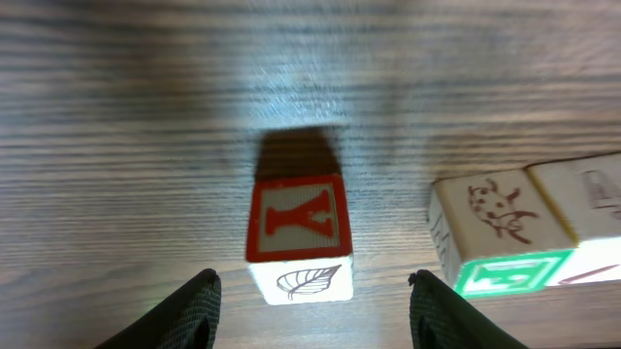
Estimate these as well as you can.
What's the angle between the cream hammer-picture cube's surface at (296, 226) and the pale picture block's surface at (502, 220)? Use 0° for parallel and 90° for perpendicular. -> 4 degrees
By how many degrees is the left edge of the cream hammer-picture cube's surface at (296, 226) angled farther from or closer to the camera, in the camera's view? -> 11 degrees farther
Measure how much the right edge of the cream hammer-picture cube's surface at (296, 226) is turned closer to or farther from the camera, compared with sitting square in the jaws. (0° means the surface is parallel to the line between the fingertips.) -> 7 degrees closer
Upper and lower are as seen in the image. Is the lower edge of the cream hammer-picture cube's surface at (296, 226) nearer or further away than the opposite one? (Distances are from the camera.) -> Nearer
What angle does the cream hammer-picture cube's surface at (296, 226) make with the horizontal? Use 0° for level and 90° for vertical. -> 89 degrees
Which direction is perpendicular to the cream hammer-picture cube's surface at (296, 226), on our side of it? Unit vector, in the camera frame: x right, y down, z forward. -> (-0.12, -0.65, -0.75)
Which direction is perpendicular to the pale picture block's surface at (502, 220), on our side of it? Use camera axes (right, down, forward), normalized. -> (-0.18, -0.65, -0.74)
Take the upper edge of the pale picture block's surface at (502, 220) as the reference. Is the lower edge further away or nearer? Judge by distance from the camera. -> Nearer
